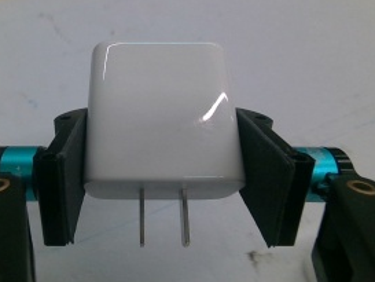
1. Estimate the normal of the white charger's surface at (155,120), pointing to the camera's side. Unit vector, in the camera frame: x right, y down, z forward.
[0.16, -0.38, -0.91]
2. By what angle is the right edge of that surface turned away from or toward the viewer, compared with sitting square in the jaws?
0 deg
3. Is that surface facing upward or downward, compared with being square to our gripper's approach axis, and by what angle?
up by 42 deg
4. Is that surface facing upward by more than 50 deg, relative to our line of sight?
nope
